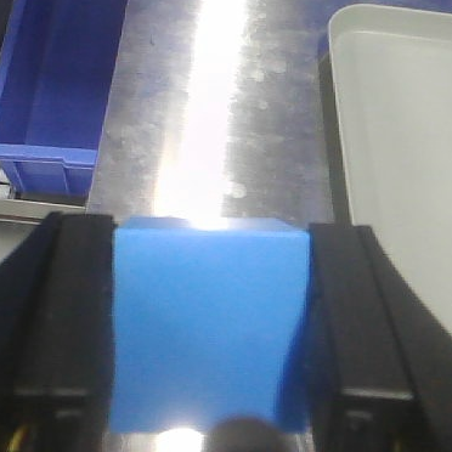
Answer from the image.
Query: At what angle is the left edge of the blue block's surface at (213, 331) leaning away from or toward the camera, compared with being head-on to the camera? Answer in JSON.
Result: {"direction": "toward", "degrees": 5}
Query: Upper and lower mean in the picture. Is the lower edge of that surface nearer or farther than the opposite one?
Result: farther
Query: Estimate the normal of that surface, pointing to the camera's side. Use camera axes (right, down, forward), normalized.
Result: (0.10, 0.25, -0.96)
